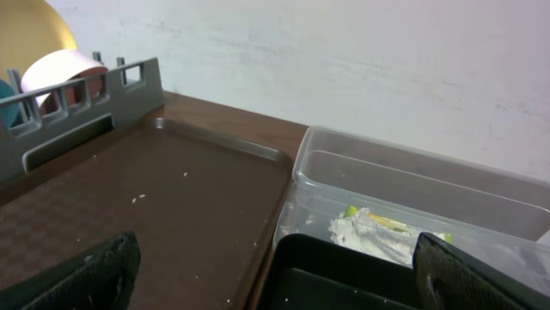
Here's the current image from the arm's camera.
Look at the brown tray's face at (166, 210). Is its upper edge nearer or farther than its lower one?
farther
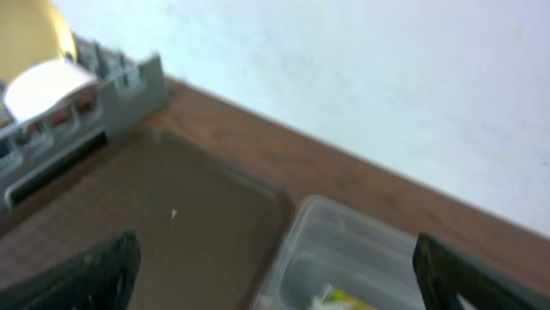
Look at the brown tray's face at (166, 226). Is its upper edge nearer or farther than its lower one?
farther
